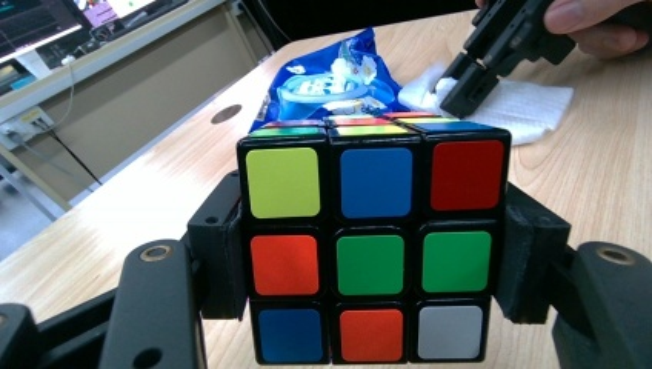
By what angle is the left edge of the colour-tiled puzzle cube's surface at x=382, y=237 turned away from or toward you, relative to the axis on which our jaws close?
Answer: Away from me by 1 degree.
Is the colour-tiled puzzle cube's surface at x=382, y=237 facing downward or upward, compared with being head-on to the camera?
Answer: Downward.
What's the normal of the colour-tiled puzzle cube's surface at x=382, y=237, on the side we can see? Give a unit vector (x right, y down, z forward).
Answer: (-0.02, 0.22, -0.97)
